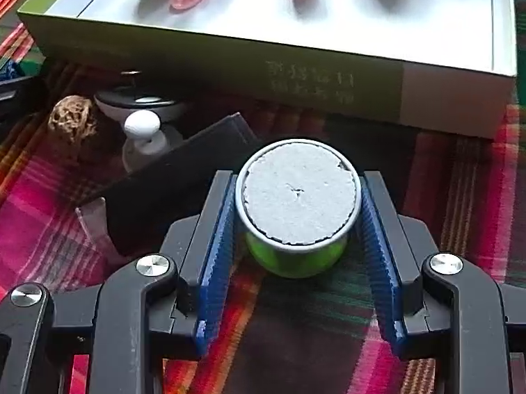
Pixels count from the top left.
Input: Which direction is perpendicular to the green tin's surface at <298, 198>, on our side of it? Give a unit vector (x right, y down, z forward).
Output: (-0.11, -0.47, -0.88)
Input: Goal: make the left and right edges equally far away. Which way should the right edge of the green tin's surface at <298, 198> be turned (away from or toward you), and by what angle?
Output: turn it away from me by 3 deg
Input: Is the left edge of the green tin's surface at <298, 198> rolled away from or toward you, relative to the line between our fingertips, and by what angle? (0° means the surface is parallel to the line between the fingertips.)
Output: away by 3 deg
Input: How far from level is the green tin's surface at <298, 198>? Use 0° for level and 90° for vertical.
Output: 6 deg
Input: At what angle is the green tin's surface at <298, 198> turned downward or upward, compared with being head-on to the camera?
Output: up by 28 deg
